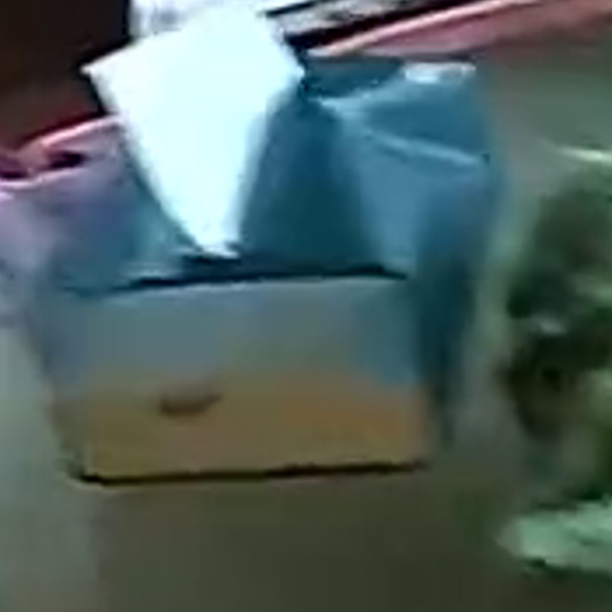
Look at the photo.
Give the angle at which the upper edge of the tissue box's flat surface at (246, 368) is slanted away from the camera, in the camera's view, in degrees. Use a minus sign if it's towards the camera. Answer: -25
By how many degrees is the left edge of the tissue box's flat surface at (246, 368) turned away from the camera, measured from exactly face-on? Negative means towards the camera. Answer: 11
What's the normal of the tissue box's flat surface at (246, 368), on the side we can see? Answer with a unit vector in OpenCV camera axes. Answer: (-0.15, 0.39, -0.91)
